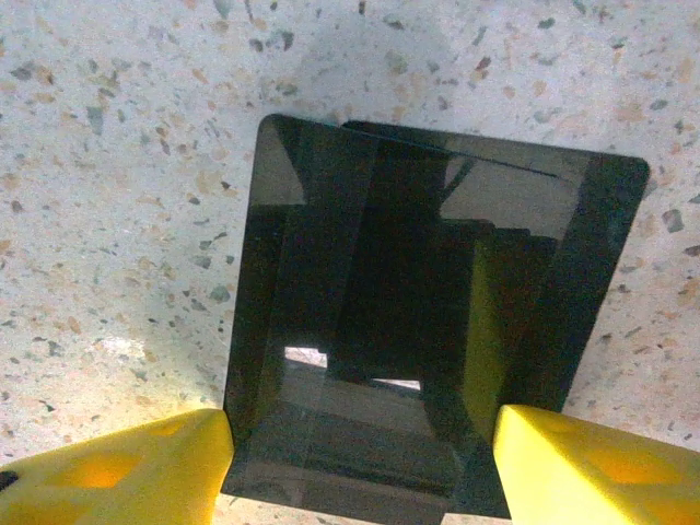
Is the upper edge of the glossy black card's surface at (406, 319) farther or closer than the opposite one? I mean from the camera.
closer
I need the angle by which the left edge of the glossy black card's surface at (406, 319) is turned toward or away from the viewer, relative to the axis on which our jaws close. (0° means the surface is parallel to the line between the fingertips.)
toward by 1 deg
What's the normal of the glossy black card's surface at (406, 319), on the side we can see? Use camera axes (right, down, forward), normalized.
[0.00, 0.35, -0.94]
